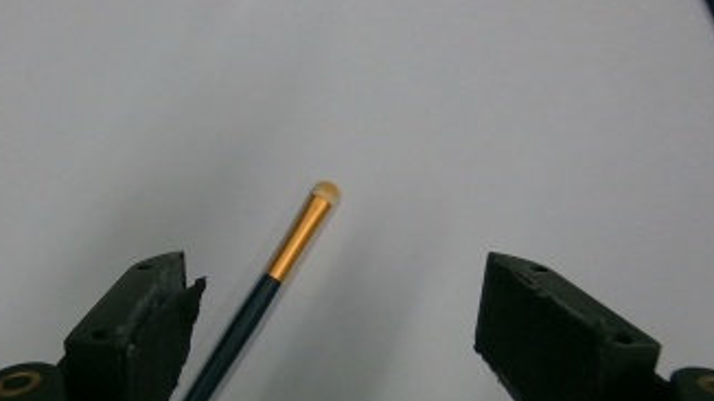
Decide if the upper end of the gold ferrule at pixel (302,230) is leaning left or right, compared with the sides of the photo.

Right.

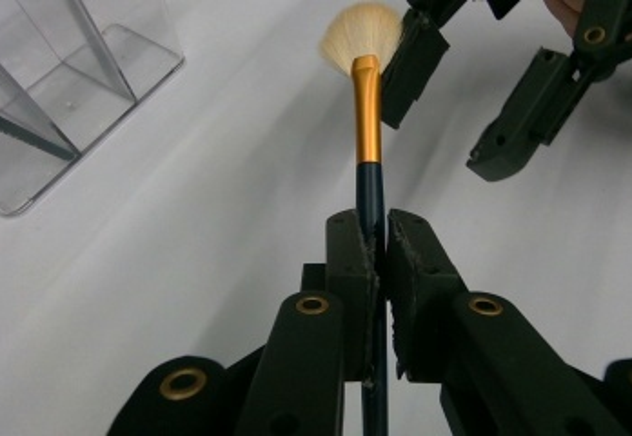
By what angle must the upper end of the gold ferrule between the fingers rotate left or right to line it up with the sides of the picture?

Turn it right by 1 degree.

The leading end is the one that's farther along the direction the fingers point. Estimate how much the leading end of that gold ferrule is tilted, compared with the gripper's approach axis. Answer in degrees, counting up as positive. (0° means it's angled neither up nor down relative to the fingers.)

59

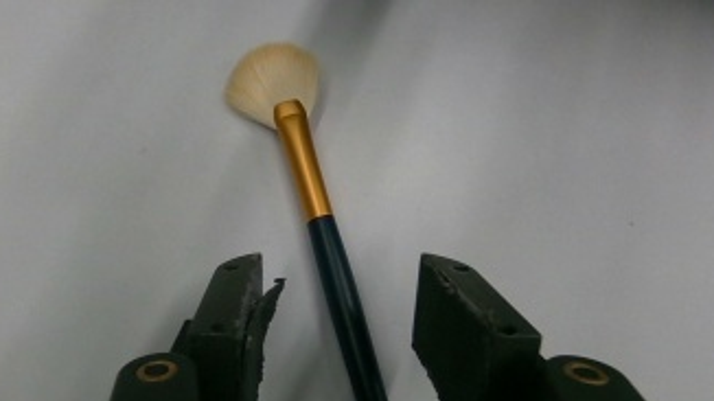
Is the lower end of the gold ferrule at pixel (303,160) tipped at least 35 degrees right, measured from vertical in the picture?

No.

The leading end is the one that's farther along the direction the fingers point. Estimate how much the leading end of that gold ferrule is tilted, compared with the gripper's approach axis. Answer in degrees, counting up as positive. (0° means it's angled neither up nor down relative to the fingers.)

57

